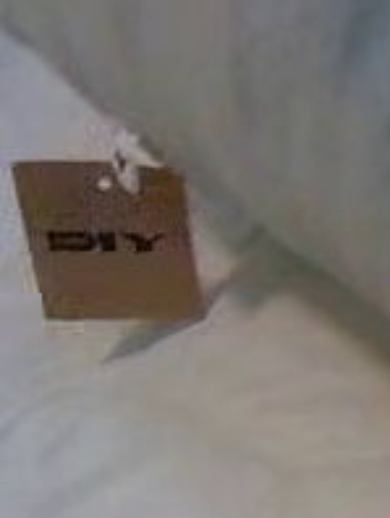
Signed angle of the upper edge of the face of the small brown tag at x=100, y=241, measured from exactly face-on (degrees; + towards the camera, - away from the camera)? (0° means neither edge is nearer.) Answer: 2
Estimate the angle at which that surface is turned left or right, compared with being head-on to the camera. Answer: left by 24°
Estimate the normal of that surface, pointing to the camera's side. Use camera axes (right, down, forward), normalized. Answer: x=-0.35, y=0.04, z=-0.94
